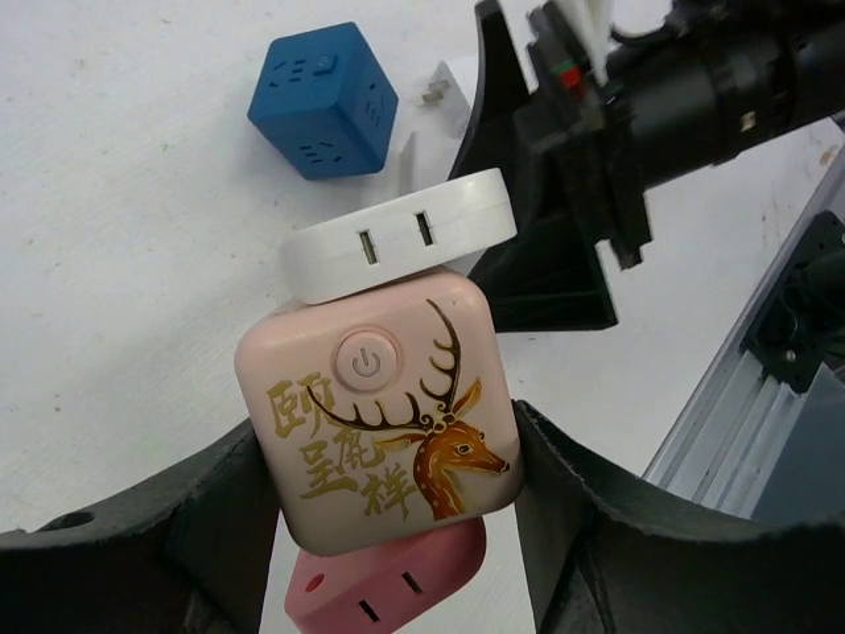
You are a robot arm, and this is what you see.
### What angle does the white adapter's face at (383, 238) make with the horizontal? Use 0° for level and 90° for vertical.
29°

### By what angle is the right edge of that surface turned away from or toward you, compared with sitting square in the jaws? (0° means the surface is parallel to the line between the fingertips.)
3° away from me

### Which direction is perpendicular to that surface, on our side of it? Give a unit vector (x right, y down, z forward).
x=0.05, y=0.16, z=-0.99

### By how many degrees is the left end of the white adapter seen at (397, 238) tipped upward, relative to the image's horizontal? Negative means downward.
-20

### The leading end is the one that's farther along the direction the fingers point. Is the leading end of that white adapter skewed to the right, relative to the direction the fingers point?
yes

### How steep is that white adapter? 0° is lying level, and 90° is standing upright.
23°

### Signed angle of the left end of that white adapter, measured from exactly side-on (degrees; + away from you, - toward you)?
-1

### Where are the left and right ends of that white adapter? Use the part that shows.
(285, 279) and (509, 199)

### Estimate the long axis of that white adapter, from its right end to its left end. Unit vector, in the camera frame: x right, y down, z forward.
x=-0.94, y=0.34, z=-0.01

